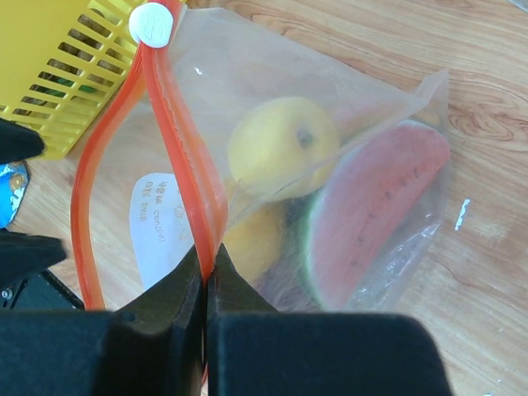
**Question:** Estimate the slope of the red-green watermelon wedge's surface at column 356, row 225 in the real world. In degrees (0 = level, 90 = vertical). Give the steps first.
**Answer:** Normal (right, down, forward): x=-0.16, y=0.02, z=-0.99
Up: x=-0.30, y=-0.05, z=-0.95
Result: 9 deg

